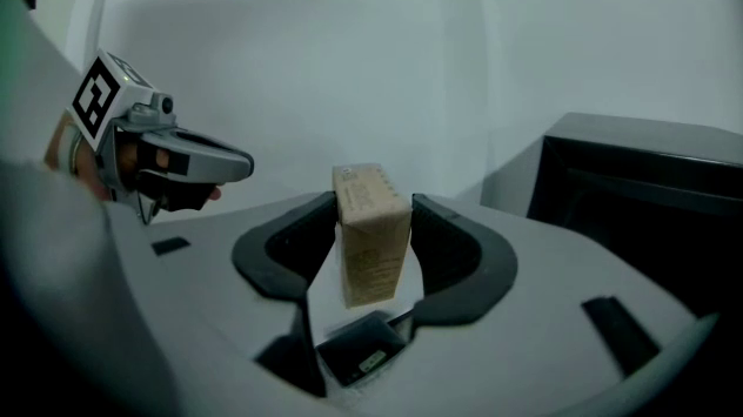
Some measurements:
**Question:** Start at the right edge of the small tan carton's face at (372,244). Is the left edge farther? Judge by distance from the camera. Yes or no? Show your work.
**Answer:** Normal (right, down, forward): [0.18, 0.68, -0.71]
Result: no

